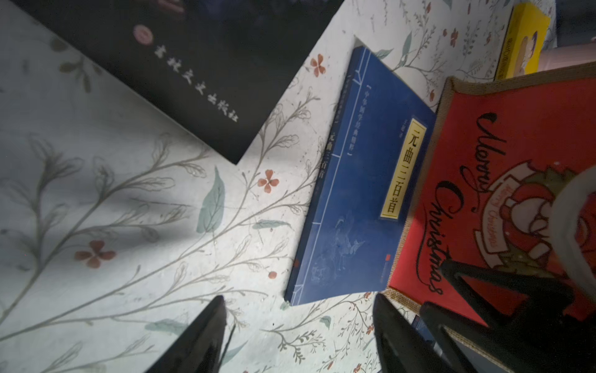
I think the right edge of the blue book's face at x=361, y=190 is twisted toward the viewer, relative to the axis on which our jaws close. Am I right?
nope

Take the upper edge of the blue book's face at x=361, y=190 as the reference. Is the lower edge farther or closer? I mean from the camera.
farther

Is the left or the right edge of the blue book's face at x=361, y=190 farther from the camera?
right

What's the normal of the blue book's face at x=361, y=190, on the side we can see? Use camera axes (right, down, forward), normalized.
(0.54, 0.26, -0.80)

